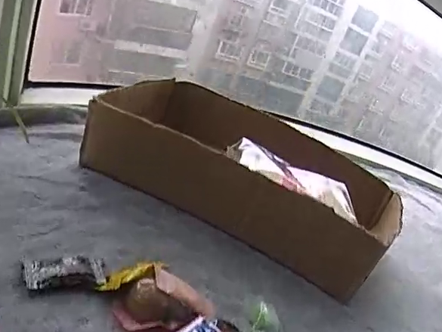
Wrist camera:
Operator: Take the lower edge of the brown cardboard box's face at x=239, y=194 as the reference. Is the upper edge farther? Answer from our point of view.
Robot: No.
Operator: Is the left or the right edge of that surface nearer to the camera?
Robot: Right.
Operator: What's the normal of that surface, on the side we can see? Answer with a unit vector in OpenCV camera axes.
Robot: (-0.37, 0.32, -0.87)
